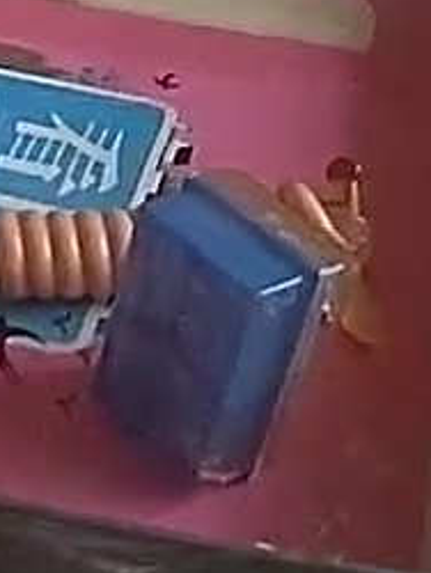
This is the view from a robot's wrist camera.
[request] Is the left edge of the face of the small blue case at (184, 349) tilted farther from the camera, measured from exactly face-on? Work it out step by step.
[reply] Normal (right, down, forward): [-0.69, 0.25, -0.68]
Result: yep
